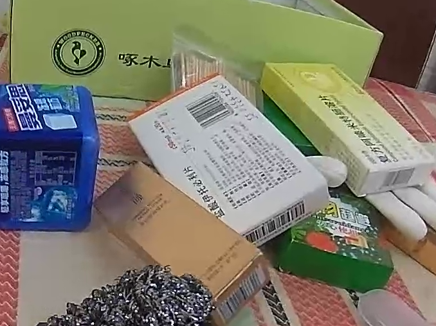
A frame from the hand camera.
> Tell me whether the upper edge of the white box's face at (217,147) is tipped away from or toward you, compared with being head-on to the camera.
Away
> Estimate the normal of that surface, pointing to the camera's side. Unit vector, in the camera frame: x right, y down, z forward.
x=-0.26, y=-0.74, z=-0.62
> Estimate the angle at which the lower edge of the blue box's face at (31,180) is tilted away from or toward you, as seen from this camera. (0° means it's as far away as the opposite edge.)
Away by 36 deg
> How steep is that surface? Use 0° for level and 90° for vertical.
89 deg
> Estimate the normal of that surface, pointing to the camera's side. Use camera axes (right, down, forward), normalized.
x=0.29, y=0.56, z=-0.78
